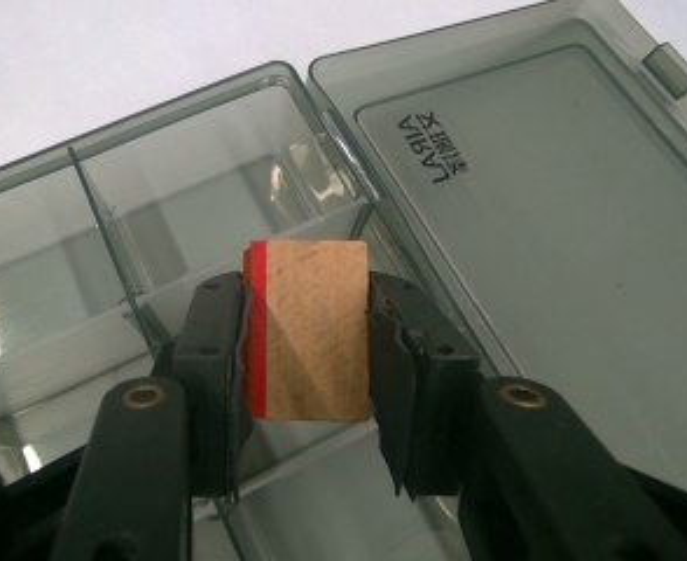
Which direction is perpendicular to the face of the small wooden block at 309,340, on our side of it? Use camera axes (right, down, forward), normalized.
x=0.17, y=0.02, z=-0.99
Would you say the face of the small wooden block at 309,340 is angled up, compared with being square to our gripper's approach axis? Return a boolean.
true
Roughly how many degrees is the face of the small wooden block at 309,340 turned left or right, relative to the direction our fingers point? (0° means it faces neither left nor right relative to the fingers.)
0°
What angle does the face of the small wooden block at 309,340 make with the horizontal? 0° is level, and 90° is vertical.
21°
